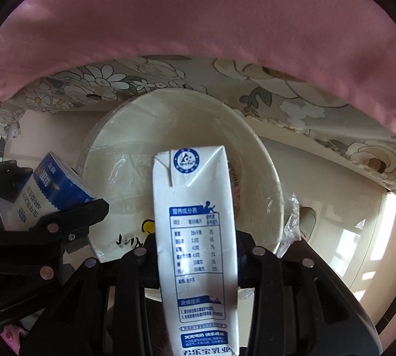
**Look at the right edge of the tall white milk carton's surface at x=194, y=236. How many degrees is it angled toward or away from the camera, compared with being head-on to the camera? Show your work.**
Normal (right, down, forward): [0.00, -0.26, -0.97]
Result: 1° toward

